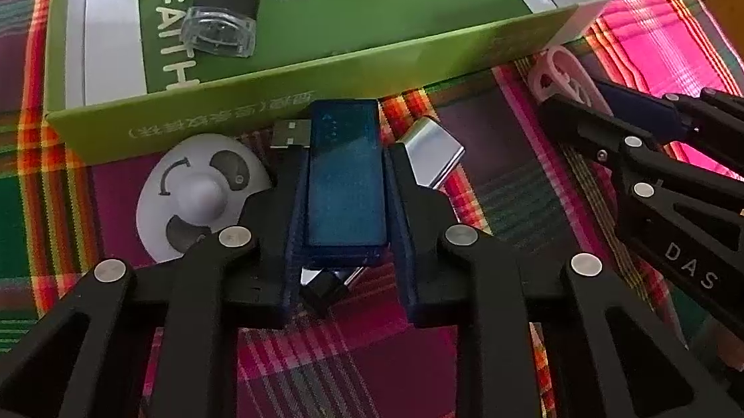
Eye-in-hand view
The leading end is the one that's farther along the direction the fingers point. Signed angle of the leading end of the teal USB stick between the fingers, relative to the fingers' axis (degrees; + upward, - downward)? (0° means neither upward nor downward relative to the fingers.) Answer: 27
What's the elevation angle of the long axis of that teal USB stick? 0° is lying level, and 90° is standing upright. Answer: 10°
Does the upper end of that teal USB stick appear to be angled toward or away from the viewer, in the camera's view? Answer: Away
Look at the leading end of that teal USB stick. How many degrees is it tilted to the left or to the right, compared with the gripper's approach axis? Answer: 2° right
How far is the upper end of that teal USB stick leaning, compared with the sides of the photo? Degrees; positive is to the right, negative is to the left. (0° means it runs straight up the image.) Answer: 1
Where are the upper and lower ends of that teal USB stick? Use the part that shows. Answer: (346, 99) and (344, 270)
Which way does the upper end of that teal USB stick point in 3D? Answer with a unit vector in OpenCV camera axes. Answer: [-0.03, -0.90, 0.43]
